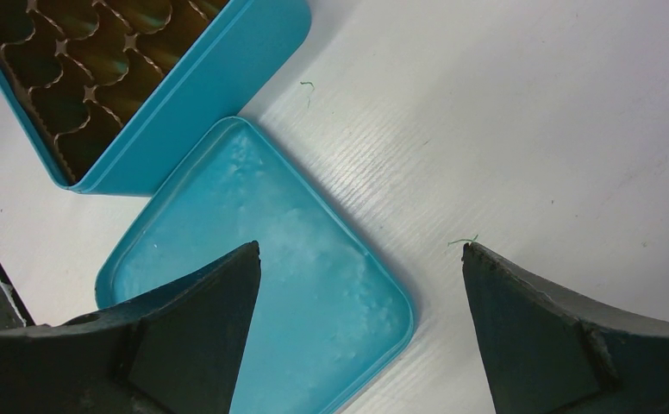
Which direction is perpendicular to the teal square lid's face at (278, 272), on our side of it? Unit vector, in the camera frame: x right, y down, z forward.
[-0.39, -0.03, -0.92]
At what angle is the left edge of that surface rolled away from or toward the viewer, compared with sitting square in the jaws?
18° away from the viewer
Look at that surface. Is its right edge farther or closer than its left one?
closer
